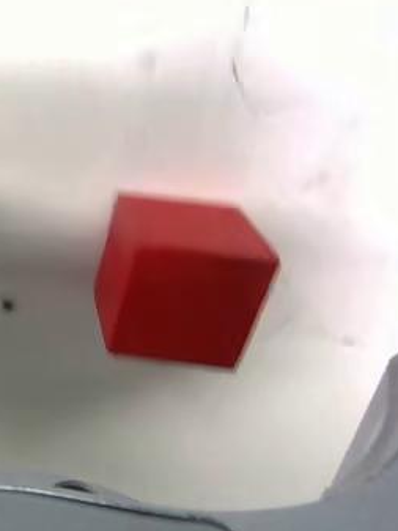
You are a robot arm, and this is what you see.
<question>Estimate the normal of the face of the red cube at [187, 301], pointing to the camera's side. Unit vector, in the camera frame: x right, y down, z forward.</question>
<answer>[0.21, 0.44, -0.87]</answer>
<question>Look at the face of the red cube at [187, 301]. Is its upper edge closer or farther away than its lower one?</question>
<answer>closer</answer>
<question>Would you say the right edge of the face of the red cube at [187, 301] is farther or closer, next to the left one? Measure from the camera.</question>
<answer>farther</answer>
